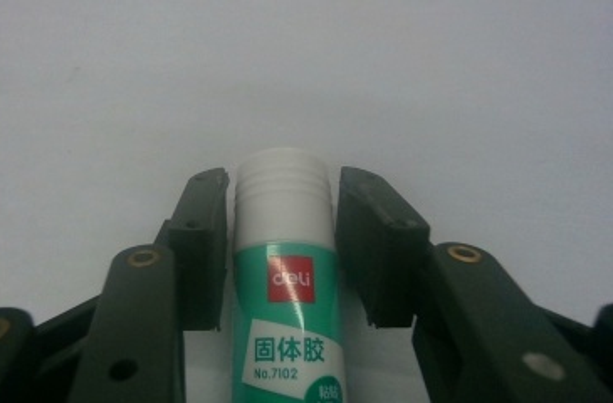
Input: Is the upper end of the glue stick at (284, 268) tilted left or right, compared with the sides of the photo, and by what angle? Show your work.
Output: Ends: upper (282, 148); lower (286, 402)
Result: 1 degree left.
